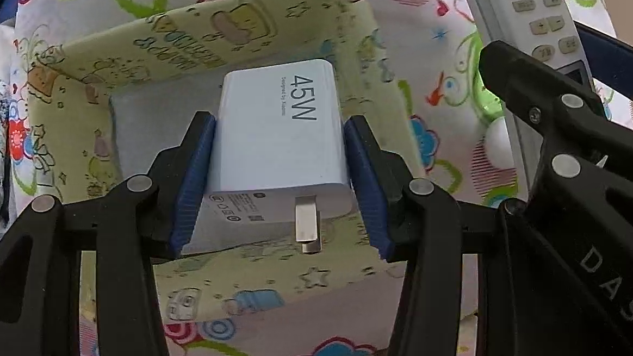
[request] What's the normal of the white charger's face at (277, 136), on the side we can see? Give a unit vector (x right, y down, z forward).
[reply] (-0.06, -0.42, -0.91)
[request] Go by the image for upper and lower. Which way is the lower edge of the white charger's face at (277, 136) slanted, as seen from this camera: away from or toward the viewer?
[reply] toward the viewer
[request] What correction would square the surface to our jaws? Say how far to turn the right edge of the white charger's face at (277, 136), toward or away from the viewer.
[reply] turn it away from the viewer by 10°
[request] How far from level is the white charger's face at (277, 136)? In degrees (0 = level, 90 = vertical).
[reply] 32°
